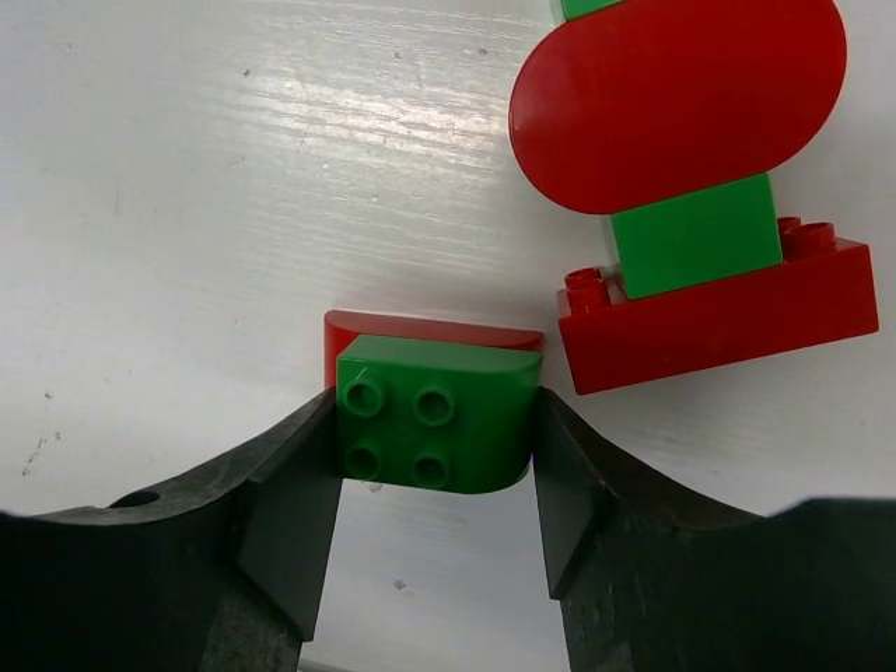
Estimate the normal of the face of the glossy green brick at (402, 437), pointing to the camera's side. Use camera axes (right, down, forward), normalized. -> x=-0.10, y=0.21, z=-0.97
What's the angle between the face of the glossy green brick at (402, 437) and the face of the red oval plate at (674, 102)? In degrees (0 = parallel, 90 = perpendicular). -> 8°
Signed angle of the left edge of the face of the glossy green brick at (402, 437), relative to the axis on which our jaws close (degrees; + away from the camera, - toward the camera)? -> 4
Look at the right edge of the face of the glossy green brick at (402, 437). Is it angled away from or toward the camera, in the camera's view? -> Toward
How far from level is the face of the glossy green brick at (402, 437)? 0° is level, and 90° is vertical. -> 6°
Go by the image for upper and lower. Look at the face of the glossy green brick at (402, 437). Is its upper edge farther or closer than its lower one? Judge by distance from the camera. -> Closer
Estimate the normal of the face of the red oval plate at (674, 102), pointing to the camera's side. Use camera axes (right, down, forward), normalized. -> x=-0.18, y=0.32, z=-0.93
